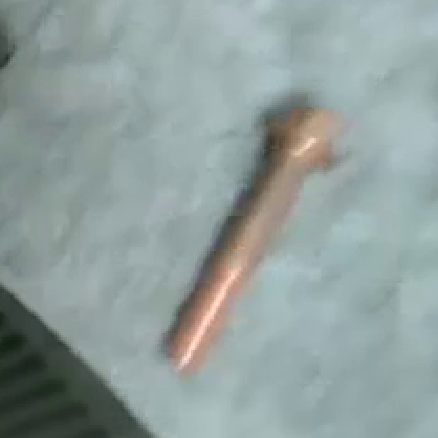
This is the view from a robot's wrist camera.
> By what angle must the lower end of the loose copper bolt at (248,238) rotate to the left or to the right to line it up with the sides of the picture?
turn it right by 30°
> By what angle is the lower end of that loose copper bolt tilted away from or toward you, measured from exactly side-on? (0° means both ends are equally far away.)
toward by 11°
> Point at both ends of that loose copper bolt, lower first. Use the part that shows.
(173,367) and (323,108)
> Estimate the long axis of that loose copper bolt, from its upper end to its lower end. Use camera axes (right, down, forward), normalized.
(-0.49, 0.85, -0.19)
